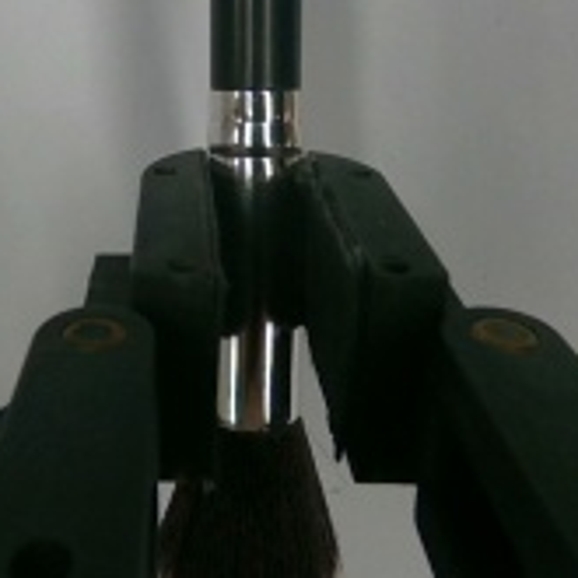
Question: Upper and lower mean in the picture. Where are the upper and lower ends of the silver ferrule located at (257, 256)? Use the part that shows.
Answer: (251, 91) and (263, 429)

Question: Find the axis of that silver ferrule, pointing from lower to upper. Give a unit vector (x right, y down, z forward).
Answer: [-0.03, -1.00, -0.05]

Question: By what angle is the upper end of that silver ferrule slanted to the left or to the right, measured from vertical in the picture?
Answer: 2° to the left

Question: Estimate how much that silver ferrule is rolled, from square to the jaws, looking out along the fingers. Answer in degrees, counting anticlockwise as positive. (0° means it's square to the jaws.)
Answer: 2

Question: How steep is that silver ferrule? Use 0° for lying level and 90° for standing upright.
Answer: 17°

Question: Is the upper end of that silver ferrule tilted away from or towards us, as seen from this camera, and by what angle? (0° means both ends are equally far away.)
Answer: 0°

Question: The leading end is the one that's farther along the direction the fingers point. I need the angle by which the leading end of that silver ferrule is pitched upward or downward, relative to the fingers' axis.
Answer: 66° upward

